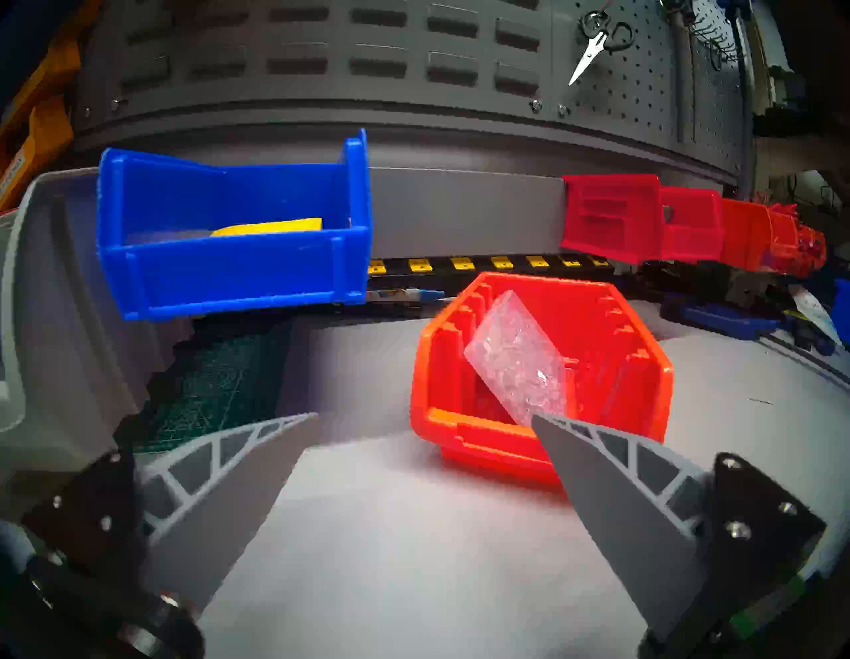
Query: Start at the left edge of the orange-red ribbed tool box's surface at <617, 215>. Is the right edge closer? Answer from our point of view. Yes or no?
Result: yes
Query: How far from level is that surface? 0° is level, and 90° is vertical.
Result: 86°
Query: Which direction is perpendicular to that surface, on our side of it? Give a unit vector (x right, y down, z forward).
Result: x=-0.97, y=0.15, z=-0.20
